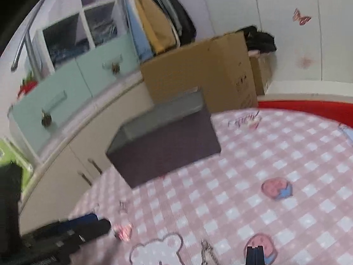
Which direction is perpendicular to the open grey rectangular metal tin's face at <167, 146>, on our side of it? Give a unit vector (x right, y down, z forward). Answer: [-0.03, 0.45, -0.89]
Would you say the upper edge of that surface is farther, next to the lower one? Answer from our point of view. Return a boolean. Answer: false
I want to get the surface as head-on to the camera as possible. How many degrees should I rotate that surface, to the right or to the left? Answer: turn it to the right by 4°
